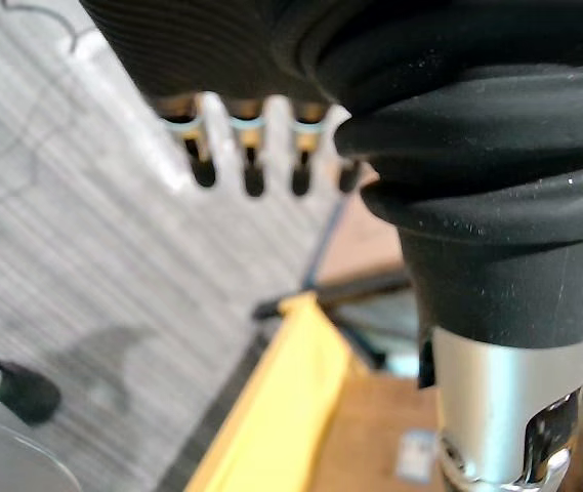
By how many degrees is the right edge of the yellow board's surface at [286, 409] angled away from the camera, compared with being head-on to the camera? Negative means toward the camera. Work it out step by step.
Normal (right, down, forward): (0.64, -0.32, -0.70)
Result: 39
